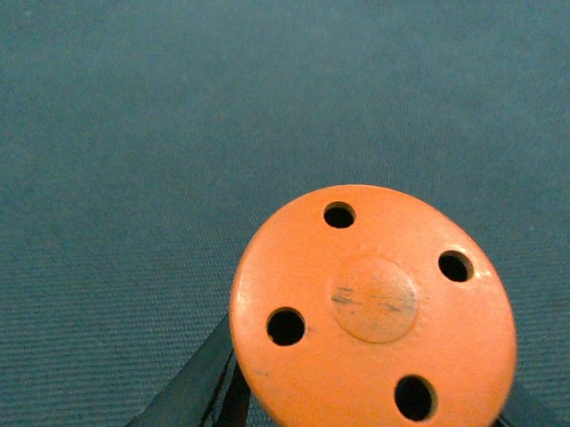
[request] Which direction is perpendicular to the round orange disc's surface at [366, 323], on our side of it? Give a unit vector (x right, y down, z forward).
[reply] [-0.01, -0.38, -0.92]
